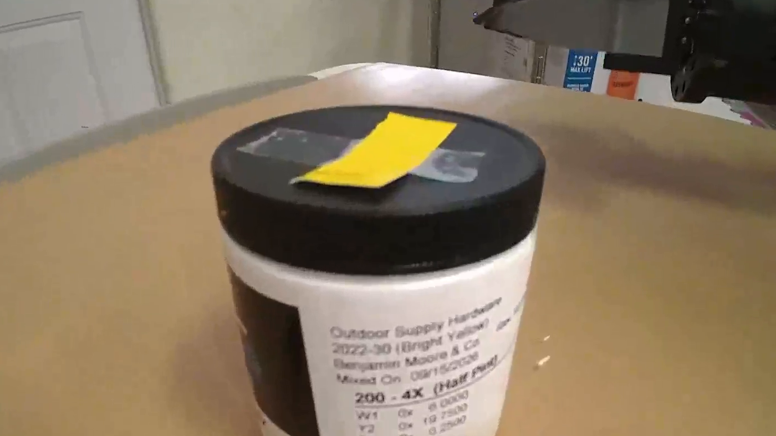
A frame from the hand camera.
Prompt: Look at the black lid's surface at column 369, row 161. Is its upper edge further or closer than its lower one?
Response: further

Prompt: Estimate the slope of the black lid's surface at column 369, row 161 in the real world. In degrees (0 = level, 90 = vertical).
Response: 1 degree

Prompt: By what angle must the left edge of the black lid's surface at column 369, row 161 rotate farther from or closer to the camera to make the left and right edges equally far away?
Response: turn it 2 degrees farther from the camera

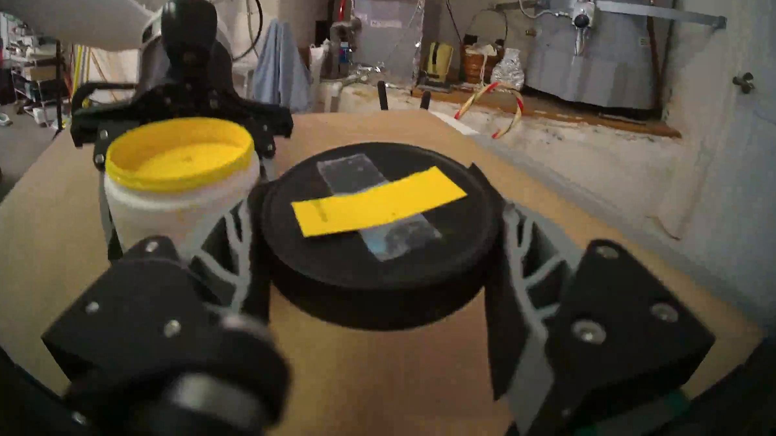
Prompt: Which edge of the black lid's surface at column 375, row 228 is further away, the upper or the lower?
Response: the upper edge

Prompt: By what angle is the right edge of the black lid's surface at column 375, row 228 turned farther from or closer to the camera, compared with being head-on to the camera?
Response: 3 degrees closer to the camera

